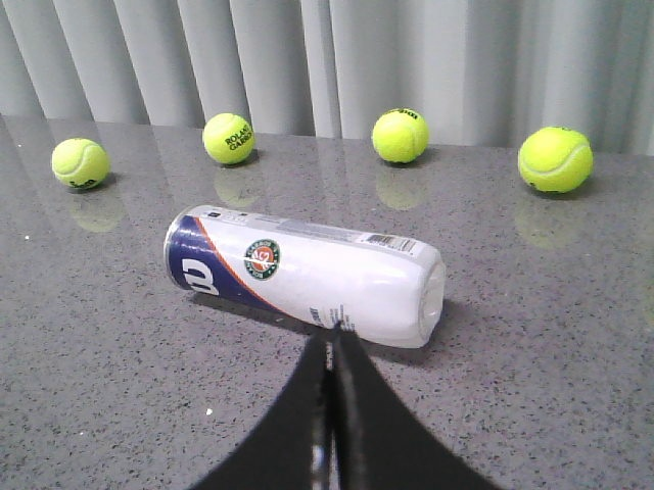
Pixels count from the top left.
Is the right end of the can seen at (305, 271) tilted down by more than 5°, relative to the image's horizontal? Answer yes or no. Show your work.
Ends: right (442, 303); left (165, 238)
Result: yes
